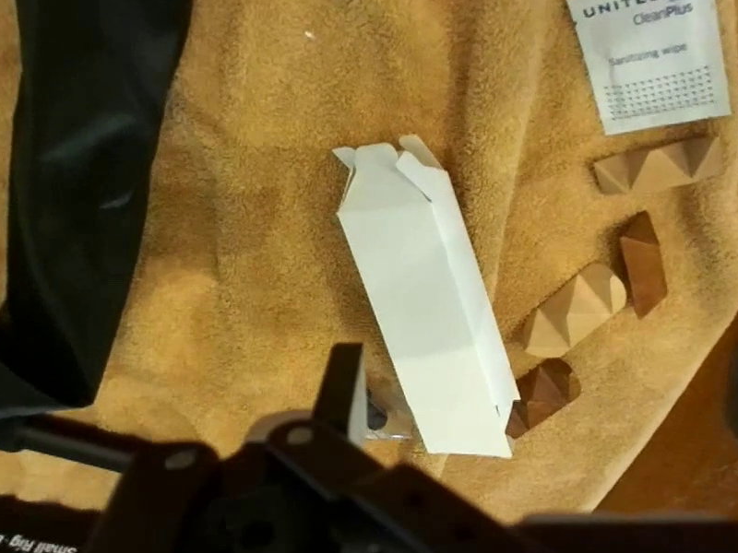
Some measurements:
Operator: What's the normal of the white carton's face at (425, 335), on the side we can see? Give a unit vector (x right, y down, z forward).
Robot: (-0.37, 0.50, -0.78)
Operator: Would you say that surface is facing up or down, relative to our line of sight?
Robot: Down.
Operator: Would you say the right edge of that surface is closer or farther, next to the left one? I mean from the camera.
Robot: Closer.
